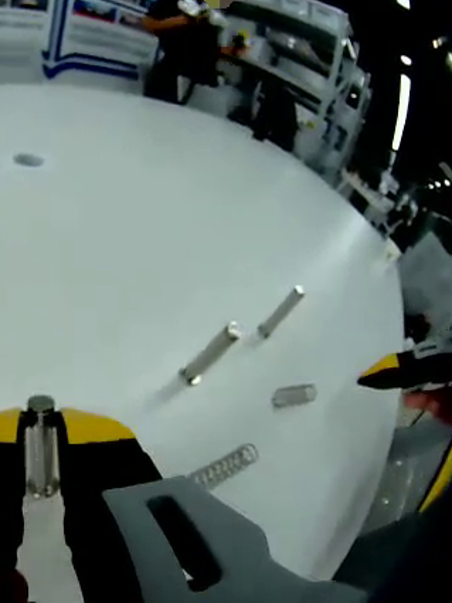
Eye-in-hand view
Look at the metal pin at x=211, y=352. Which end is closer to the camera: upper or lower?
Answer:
The upper end.
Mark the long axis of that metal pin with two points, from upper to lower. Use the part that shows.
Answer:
x=237, y=324 and x=184, y=379
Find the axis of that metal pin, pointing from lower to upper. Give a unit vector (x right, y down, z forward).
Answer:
[0.53, -0.64, -0.56]
